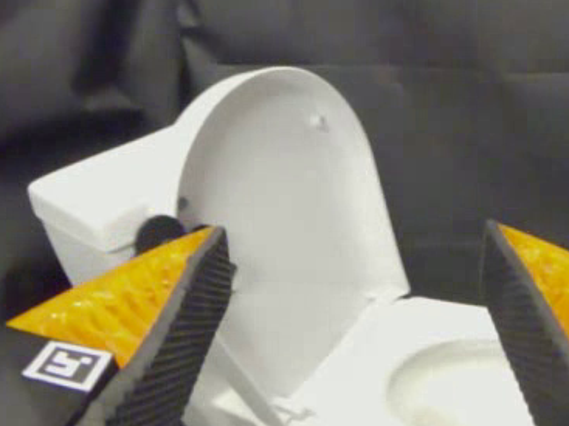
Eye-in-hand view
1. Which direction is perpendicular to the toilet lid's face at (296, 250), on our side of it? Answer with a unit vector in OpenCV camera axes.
(0.79, 0.13, -0.60)
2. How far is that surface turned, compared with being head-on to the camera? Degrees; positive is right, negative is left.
55
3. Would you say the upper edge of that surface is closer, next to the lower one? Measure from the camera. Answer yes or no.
Yes.
